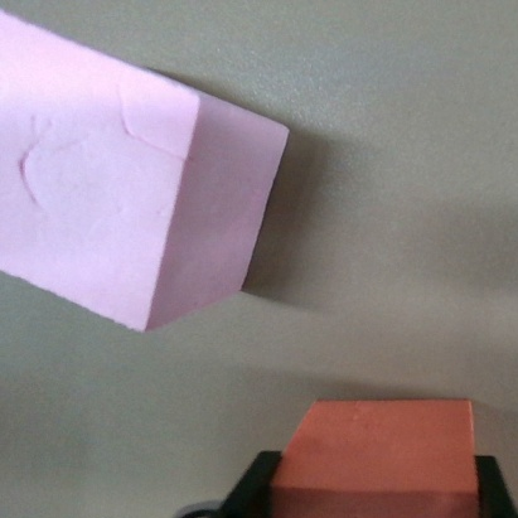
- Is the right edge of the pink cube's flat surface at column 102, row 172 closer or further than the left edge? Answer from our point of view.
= Closer.
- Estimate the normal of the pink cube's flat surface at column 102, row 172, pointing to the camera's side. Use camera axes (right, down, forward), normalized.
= (-0.37, 0.14, -0.92)
